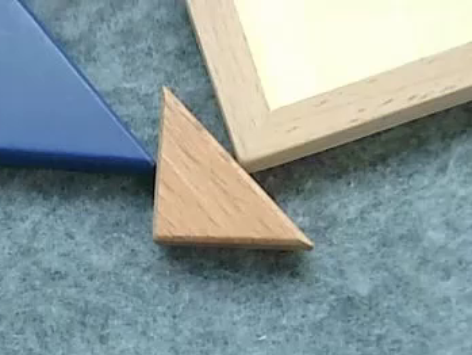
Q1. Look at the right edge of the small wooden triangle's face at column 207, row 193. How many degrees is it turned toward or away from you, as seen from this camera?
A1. 7 degrees toward.

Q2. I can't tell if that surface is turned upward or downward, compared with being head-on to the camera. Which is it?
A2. Up.

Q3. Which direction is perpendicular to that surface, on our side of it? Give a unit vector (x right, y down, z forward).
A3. (-0.08, -0.30, -0.95)

